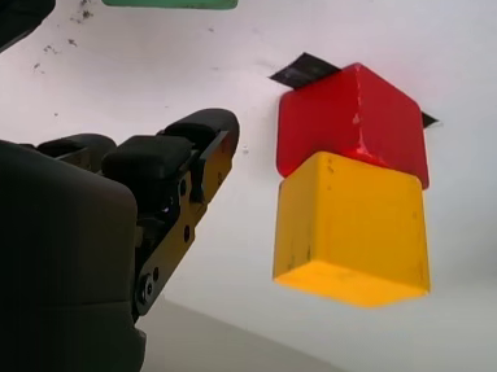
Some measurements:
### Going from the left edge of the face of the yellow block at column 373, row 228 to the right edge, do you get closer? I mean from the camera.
no

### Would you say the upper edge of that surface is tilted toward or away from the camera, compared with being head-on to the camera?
away from the camera

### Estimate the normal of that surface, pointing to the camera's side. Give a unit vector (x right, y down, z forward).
x=0.33, y=-0.33, z=-0.89

